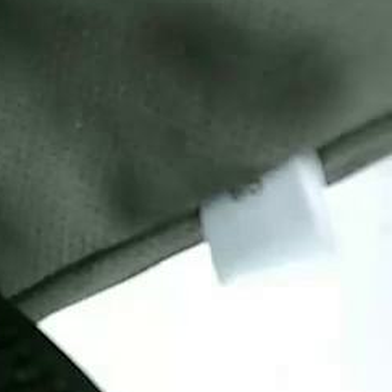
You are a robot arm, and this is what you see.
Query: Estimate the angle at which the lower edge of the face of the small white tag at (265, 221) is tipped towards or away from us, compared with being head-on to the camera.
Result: 5° away from us
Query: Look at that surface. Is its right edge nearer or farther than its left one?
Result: Farther
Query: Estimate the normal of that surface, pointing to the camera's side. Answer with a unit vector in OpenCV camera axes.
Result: [0.08, 0.05, -1.00]
